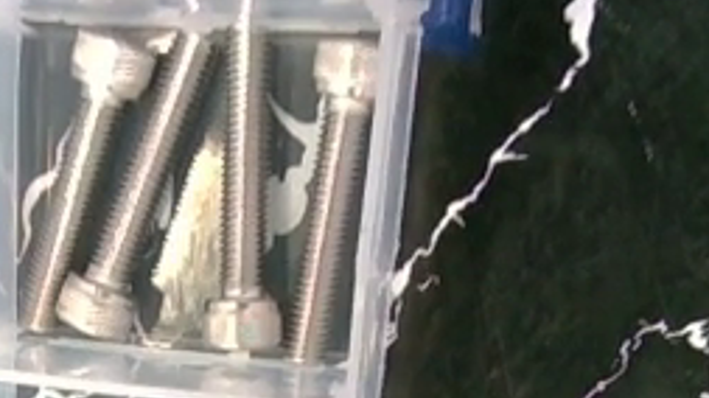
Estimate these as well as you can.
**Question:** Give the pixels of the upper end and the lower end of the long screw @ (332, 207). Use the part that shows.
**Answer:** (357, 39) and (309, 361)

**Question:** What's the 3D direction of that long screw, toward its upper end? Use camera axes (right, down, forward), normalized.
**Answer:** (0.14, -0.99, -0.04)

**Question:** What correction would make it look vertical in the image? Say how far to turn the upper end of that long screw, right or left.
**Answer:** Turn it left by 8°.

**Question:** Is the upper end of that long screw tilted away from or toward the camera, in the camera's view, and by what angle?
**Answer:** Toward by 3°.

